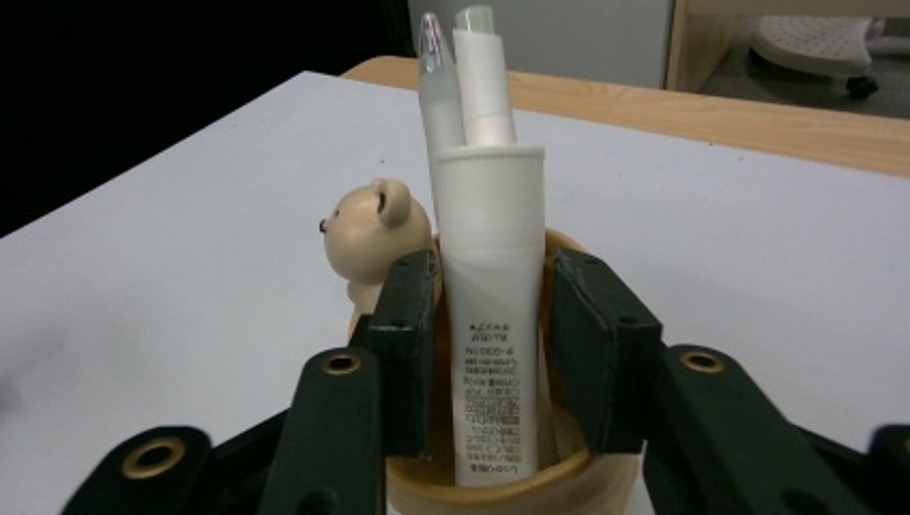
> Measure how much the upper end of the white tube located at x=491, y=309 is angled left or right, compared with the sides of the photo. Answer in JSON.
{"direction": "left", "degrees": 2}
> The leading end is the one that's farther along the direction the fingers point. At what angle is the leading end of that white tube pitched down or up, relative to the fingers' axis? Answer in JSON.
{"direction": "up", "degrees": 74}
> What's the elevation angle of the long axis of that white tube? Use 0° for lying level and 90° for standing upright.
47°
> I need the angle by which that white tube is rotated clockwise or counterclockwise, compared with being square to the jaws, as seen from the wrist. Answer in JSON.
{"direction": "counterclockwise", "degrees": 2}
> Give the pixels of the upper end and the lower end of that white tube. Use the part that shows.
x=487, y=146 and x=496, y=486
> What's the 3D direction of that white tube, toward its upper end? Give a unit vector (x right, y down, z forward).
x=-0.03, y=-1.00, z=-0.03
